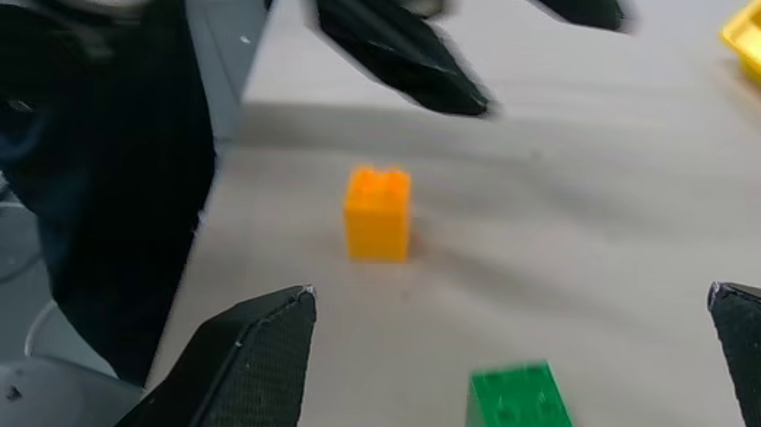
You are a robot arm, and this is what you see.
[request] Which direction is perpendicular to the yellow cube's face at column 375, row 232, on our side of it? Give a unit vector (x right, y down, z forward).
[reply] (-0.03, 0.60, -0.80)
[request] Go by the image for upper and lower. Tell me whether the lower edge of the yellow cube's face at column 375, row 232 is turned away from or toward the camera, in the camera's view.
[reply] away
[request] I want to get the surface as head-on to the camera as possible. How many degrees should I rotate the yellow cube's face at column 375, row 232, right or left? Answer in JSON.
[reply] {"turn": "right", "degrees": 2}
